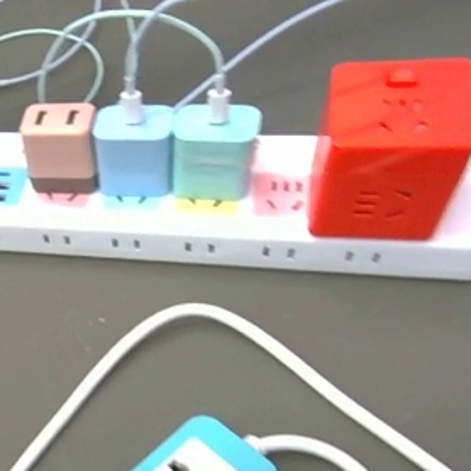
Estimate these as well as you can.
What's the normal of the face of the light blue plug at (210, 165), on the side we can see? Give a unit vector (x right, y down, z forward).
x=-0.04, y=0.71, z=-0.70
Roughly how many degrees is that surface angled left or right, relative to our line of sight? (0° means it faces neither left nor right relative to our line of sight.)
4 degrees left
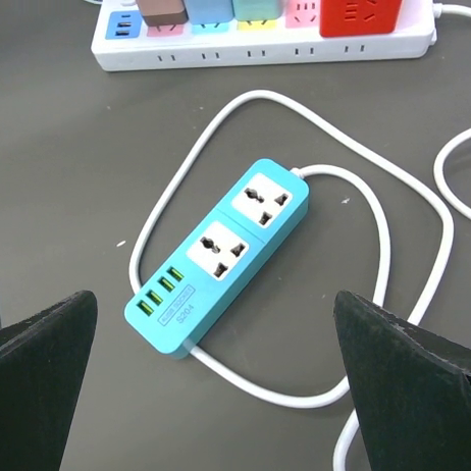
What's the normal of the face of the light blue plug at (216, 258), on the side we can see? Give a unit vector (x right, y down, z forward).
x=-0.10, y=-0.36, z=-0.93
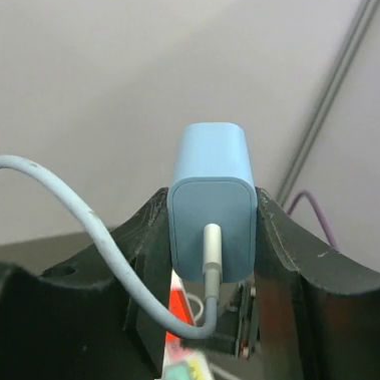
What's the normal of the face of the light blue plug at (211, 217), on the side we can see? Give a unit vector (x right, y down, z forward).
x=-0.03, y=0.40, z=-0.91
